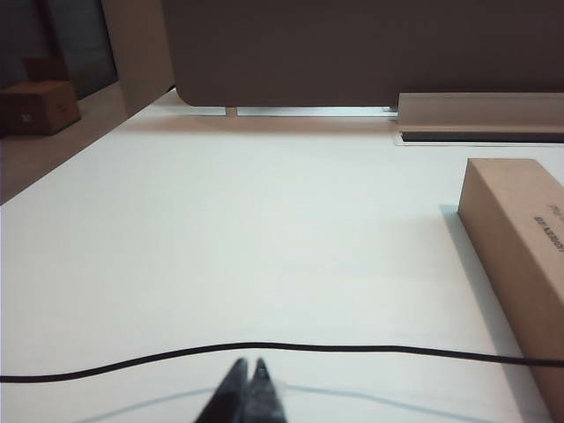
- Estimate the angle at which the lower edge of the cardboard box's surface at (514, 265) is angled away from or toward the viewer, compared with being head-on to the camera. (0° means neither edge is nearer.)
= 3° toward
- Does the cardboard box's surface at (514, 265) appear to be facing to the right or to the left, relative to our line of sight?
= Left
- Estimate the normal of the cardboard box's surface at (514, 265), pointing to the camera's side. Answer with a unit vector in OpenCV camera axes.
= [-0.99, -0.03, 0.14]
